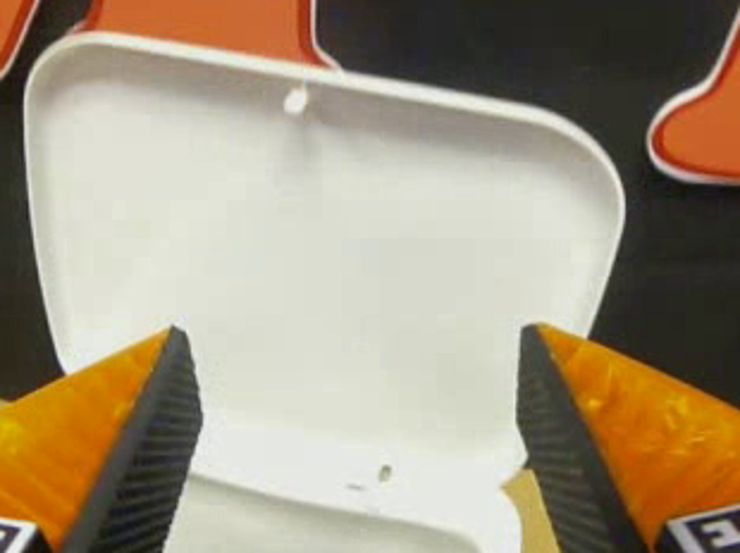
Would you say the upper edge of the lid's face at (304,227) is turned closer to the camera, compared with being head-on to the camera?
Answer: yes
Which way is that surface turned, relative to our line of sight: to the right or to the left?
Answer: left
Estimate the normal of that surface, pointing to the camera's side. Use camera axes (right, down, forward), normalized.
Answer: (-0.19, 0.63, -0.75)
